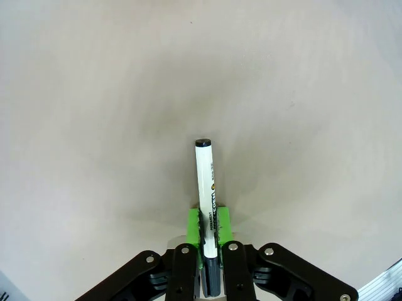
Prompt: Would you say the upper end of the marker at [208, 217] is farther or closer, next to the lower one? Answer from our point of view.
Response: closer

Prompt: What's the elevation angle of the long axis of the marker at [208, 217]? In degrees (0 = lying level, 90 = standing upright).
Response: 10 degrees

